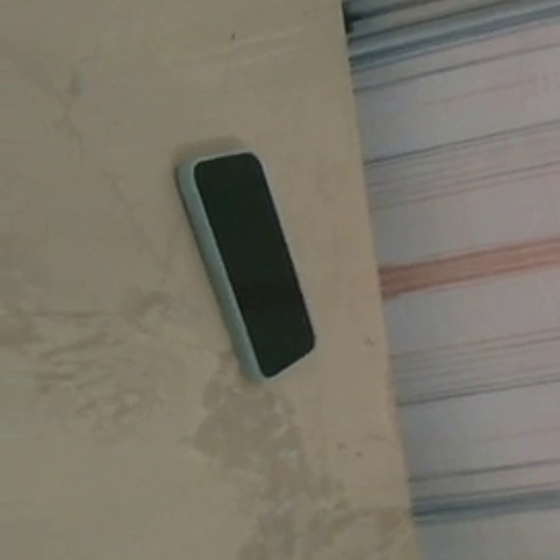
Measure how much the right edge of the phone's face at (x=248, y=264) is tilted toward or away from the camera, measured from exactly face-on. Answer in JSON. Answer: {"direction": "away", "degrees": 52}
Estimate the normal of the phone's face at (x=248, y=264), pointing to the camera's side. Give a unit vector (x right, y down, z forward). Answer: [0.79, -0.15, -0.59]
